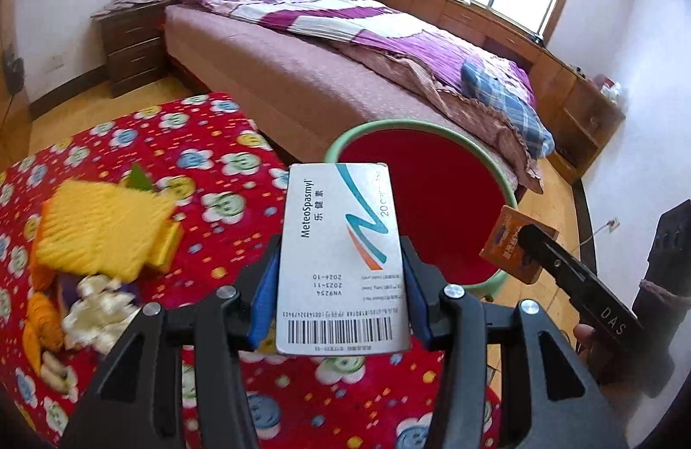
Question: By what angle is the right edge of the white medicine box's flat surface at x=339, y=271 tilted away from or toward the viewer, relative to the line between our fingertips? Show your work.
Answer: Normal (right, down, forward): (0.05, -0.46, -0.88)
Line between the fingertips: (1.00, 0.00, 0.03)
Result: away from the viewer by 1 degree

